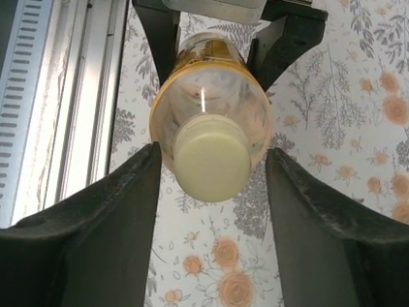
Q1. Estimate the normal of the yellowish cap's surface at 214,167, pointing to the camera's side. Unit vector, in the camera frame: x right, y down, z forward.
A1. [-0.01, 0.41, -0.91]

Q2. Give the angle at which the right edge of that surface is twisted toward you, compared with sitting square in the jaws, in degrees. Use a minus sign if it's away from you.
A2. -2

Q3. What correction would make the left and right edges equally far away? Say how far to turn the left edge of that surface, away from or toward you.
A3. turn it away from me by 1 degree

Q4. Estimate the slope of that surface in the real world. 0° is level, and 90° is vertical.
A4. 38 degrees

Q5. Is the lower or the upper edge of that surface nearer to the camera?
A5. the upper edge

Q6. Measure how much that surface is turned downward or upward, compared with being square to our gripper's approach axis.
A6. upward by 33 degrees

